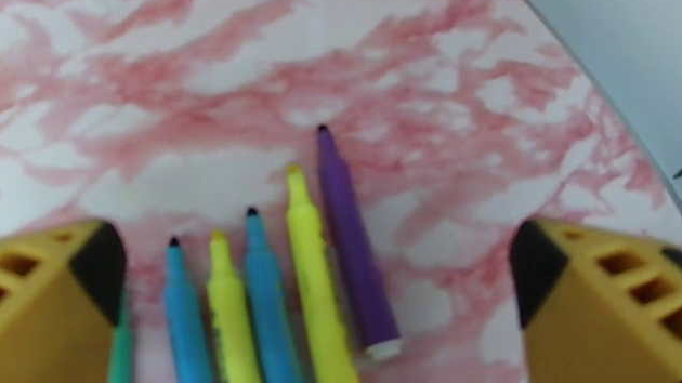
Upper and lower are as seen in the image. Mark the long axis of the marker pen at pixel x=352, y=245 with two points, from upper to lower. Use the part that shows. x=320, y=126 and x=385, y=359
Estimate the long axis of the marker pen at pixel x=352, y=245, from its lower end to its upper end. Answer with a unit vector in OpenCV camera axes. x=-0.23, y=-0.84, z=0.49
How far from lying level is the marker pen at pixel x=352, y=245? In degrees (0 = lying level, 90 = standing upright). 2°
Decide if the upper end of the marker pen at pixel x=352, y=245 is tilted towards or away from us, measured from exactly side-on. away
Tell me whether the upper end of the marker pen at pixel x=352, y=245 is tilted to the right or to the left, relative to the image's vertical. left
